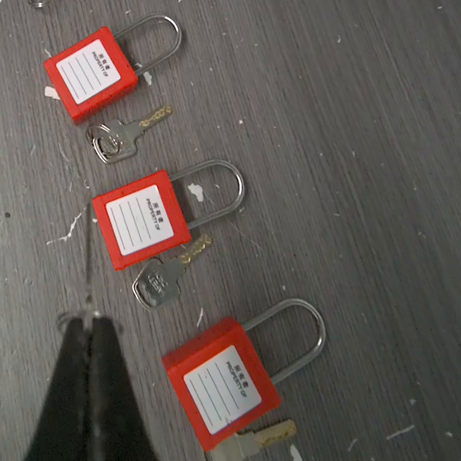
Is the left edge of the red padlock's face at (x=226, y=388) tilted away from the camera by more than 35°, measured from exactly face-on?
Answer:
No
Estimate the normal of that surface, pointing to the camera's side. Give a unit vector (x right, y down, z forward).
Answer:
(0.30, 0.03, -0.95)
